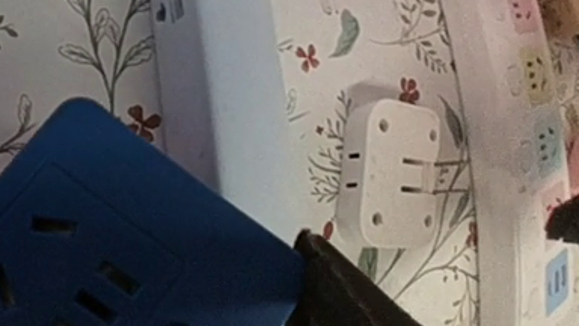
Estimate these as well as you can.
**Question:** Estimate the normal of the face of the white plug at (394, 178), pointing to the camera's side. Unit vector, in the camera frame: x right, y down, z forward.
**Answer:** [0.60, -0.04, -0.80]

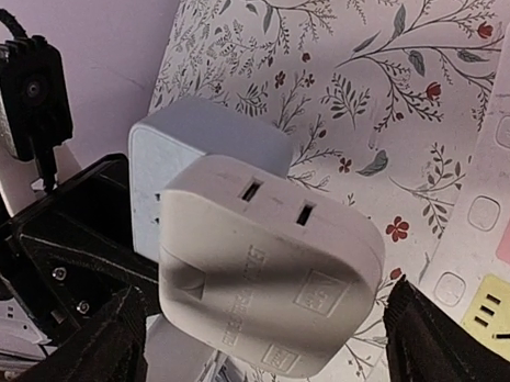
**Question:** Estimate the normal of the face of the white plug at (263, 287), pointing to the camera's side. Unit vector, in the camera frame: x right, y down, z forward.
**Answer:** [-0.32, 0.52, -0.79]

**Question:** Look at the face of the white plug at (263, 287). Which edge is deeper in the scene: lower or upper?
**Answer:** The lower edge.

